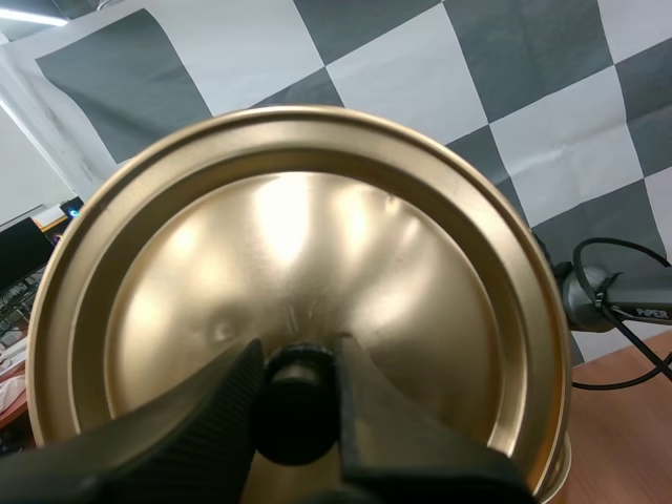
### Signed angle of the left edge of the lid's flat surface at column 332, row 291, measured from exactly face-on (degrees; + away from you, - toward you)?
0

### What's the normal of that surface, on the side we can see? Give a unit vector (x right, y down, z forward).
x=0.01, y=-0.03, z=-1.00

